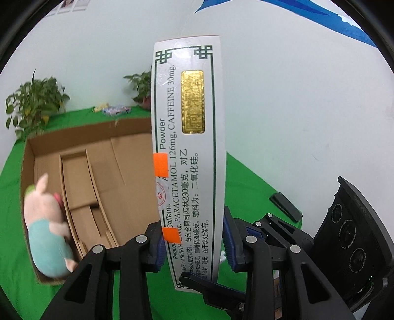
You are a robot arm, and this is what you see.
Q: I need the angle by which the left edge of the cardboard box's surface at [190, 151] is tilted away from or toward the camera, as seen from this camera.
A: 8 deg away from the camera
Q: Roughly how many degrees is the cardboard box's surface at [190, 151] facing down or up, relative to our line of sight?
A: 5 deg down
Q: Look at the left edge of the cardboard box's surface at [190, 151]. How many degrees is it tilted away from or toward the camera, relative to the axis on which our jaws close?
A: 6 deg away from the camera
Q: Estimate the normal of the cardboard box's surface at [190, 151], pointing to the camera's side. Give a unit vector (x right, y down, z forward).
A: [-0.10, 0.15, -0.98]
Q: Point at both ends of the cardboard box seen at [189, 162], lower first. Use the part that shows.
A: [196, 290] and [185, 35]
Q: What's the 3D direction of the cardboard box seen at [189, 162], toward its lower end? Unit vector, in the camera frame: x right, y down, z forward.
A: [0.03, 0.99, 0.14]
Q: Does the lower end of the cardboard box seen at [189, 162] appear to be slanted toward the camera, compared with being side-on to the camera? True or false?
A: False
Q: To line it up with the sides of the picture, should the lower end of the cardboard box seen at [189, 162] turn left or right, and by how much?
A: Turn it 2 deg left
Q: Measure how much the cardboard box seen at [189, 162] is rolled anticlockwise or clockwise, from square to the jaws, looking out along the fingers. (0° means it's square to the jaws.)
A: 2 deg anticlockwise
